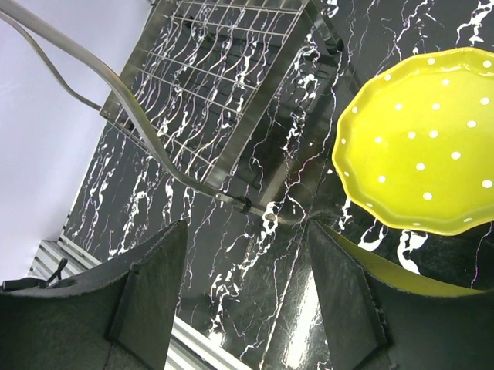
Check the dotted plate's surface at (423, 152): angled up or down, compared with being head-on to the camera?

up

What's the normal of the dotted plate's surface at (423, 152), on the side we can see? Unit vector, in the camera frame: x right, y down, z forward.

x=-0.56, y=-0.29, z=-0.78

